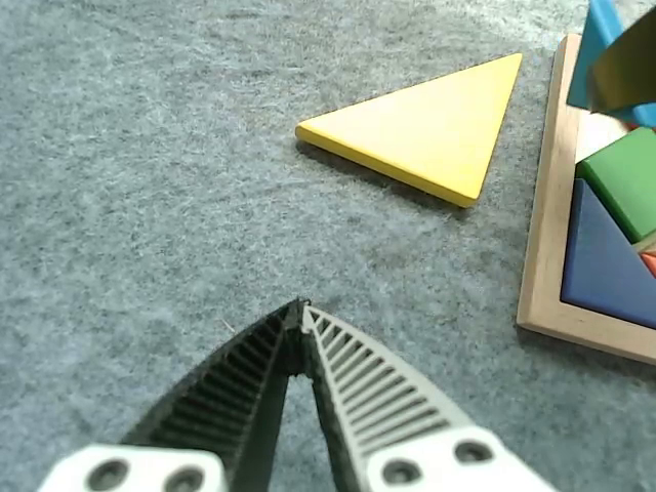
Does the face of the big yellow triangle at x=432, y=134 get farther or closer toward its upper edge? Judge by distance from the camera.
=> Farther
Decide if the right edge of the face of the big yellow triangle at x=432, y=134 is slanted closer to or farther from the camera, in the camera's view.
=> Farther
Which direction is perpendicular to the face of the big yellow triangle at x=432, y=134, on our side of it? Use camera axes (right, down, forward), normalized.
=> x=0.11, y=-0.29, z=-0.95
